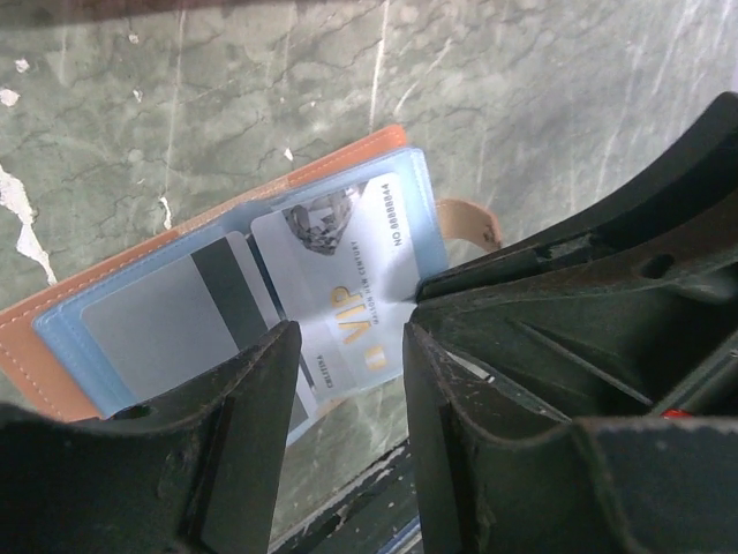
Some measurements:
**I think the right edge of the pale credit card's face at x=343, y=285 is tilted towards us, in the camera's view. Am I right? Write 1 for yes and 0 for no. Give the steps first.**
Normal (right, down, forward): (0.28, 0.44, -0.85)
Result: 0

